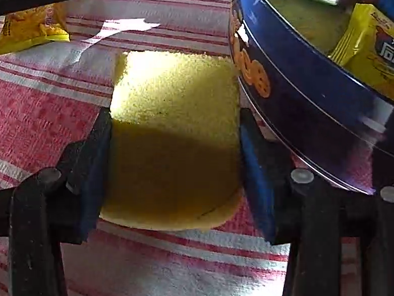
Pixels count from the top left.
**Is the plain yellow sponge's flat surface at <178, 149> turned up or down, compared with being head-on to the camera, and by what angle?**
up by 5 deg

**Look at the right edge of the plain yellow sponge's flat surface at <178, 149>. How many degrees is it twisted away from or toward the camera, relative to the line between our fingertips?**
away by 2 deg

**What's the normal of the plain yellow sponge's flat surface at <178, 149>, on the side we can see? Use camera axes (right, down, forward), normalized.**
(0.12, -0.09, -0.99)

